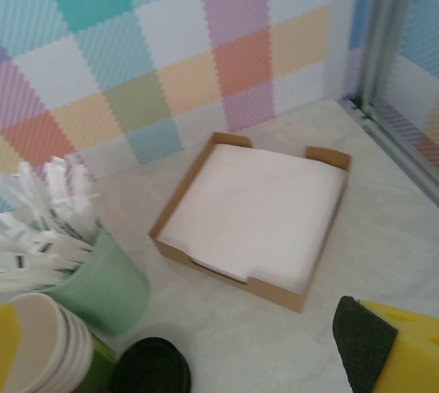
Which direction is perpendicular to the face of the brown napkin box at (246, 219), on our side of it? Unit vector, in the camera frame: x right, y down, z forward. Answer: (-0.23, -0.59, -0.77)
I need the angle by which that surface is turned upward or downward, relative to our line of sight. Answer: Upward by 33 degrees.
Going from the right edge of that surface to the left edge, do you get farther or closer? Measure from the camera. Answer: Farther.
